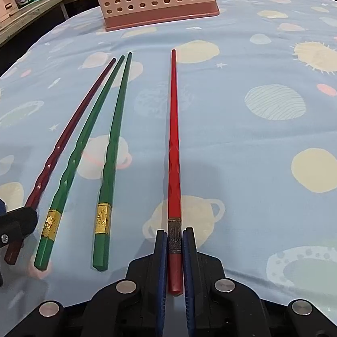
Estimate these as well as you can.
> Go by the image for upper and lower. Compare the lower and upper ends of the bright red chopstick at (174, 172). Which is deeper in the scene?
The upper end
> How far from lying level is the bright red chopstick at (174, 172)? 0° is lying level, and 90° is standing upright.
1 degree
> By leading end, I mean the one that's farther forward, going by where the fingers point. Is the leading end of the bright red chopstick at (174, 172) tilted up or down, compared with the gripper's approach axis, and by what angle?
Up by 38 degrees
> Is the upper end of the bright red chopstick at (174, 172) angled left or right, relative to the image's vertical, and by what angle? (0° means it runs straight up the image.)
0 degrees
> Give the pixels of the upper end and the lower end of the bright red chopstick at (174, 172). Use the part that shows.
(173, 49) and (175, 295)
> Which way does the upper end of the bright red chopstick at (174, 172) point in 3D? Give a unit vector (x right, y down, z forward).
(0.01, -0.78, 0.63)
